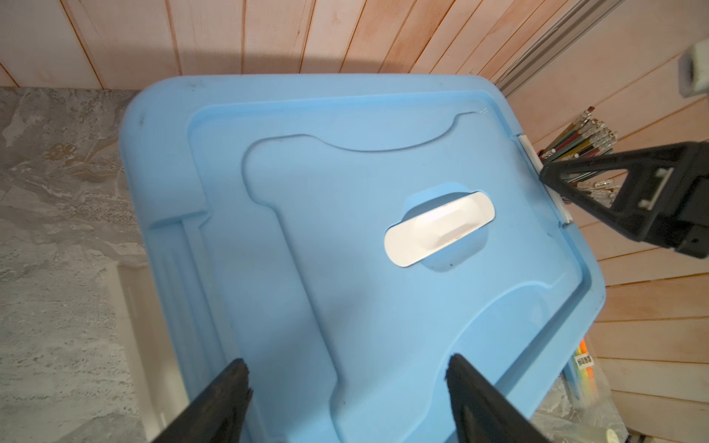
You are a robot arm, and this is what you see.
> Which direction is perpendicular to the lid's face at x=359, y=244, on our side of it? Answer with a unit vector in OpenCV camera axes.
(0.42, -0.35, -0.84)
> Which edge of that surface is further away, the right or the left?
The right edge
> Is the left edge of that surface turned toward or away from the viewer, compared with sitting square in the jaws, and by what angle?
22 degrees toward the viewer
